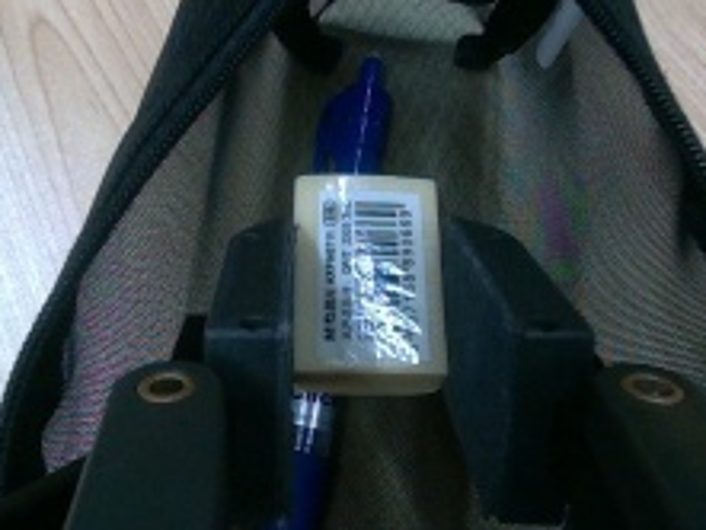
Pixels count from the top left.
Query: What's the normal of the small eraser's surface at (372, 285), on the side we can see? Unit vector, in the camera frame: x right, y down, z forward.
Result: x=0.07, y=-0.30, z=-0.95
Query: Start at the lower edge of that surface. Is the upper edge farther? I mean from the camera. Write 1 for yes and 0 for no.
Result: 1
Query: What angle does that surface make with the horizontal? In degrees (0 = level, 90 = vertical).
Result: 4 deg
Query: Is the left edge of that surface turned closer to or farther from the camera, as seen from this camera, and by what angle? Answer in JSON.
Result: {"direction": "closer", "degrees": 5}
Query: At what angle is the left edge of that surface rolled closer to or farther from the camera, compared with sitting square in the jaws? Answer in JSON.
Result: {"direction": "farther", "degrees": 1}
